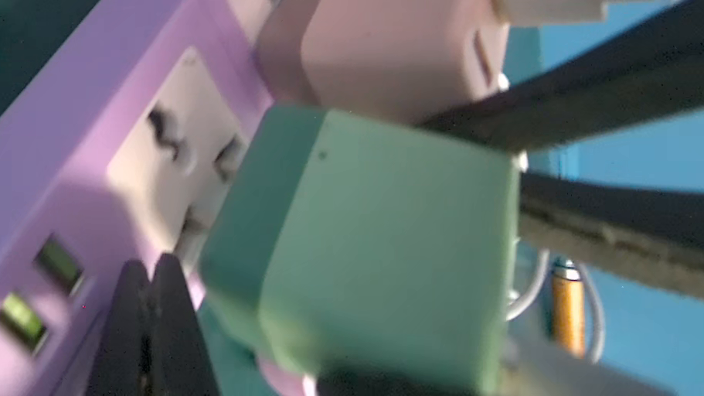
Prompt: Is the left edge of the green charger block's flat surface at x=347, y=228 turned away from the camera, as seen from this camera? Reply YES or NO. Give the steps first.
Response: Normal (right, down, forward): x=0.15, y=-0.31, z=-0.94
Result: NO

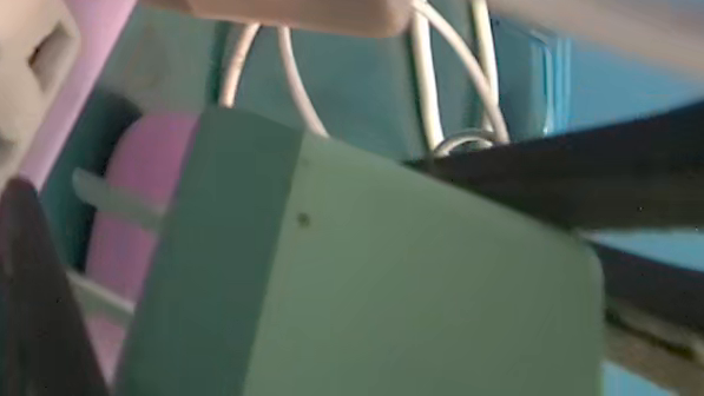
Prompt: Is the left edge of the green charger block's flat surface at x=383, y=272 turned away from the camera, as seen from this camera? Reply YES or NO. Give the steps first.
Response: Normal (right, down, forward): x=0.68, y=0.10, z=-0.73
Result: NO

